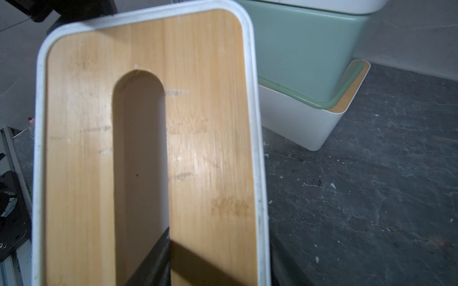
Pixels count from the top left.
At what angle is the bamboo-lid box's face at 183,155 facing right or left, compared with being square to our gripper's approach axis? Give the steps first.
Normal (right, down, forward): (-0.05, -0.08, -1.00)
Fingers: (-0.04, -0.44, 0.90)
Result: 6 degrees left.
